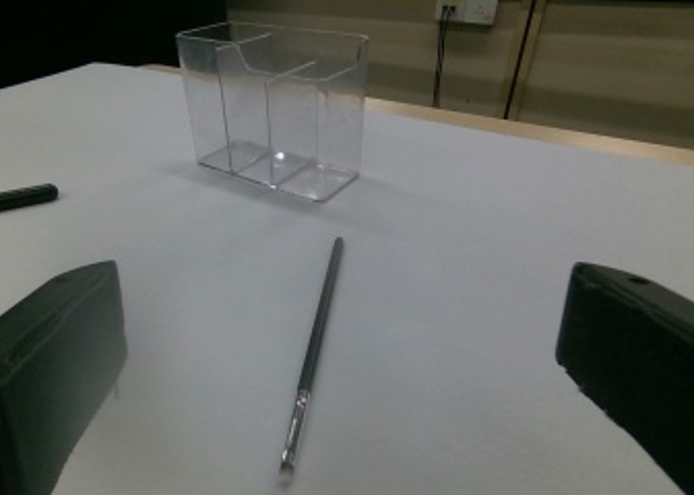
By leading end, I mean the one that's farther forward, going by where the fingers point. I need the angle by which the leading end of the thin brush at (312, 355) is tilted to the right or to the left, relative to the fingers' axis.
12 degrees right
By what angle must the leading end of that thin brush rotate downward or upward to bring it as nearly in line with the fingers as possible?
turn it 19 degrees down
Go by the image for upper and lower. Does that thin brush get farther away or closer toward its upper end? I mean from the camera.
farther away
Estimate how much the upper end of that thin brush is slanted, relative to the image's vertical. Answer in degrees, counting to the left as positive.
-13
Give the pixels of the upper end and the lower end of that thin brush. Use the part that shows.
(339, 238) and (282, 485)
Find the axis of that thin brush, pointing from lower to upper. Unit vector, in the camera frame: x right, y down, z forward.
[0.12, -0.58, 0.80]
